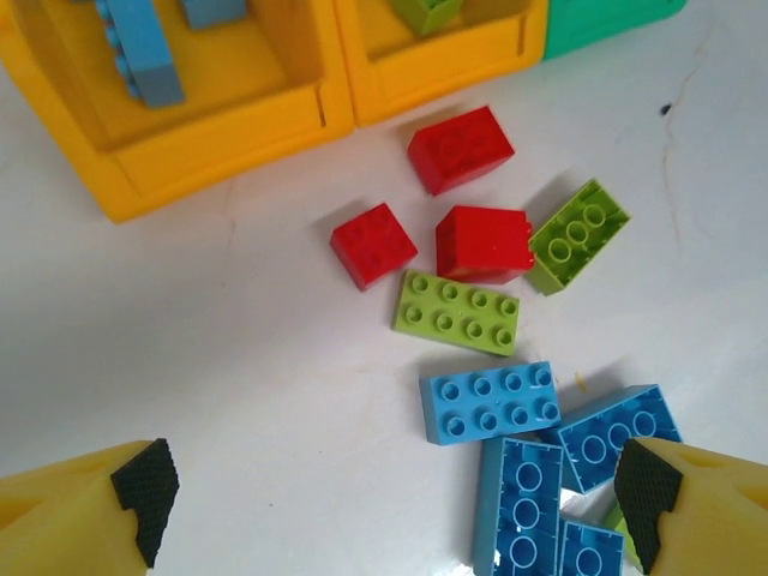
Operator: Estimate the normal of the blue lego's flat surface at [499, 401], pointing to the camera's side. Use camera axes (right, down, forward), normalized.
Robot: [0.19, -0.24, -0.95]
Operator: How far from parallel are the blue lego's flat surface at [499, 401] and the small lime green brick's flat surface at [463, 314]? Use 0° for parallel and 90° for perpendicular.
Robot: 1°.
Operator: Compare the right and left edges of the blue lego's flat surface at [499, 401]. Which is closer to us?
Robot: The left edge.
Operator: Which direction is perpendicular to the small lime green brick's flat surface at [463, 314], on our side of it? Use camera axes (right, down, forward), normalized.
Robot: [0.20, -0.23, -0.95]
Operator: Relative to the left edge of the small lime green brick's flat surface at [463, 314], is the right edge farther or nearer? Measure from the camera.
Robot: Farther.
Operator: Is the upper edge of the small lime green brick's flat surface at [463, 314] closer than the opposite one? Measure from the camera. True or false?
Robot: False.
